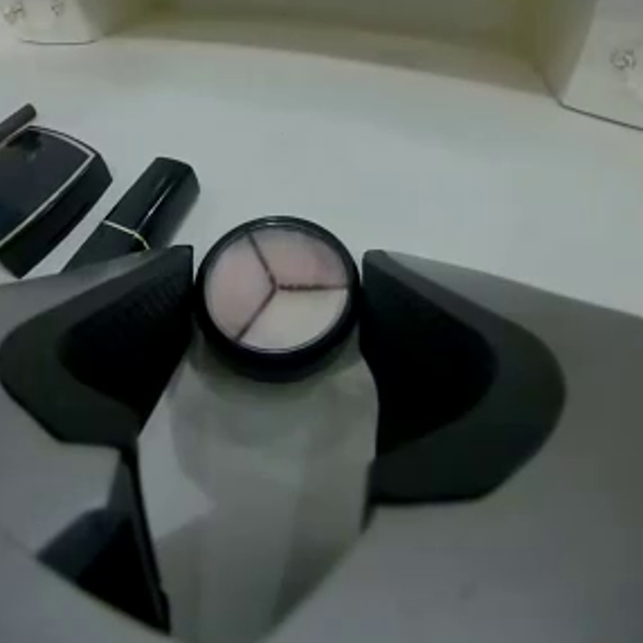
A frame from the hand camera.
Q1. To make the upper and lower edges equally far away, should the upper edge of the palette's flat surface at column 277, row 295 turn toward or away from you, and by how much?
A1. Turn it 15 degrees toward me

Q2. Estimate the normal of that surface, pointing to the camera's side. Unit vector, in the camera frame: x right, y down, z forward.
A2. (0.06, -0.19, -0.98)

